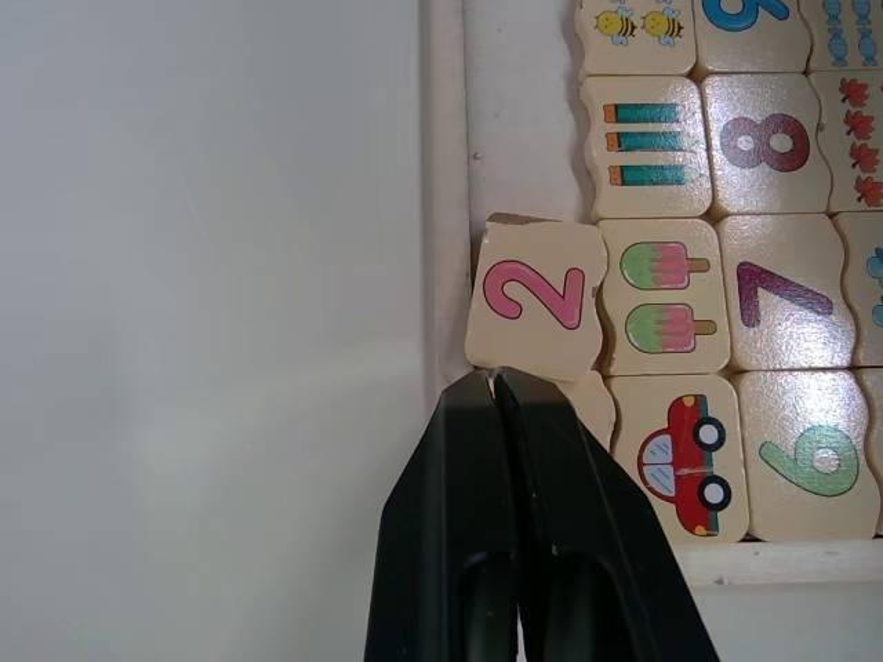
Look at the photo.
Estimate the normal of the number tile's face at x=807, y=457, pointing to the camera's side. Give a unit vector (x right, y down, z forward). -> [0.02, -0.16, -0.99]
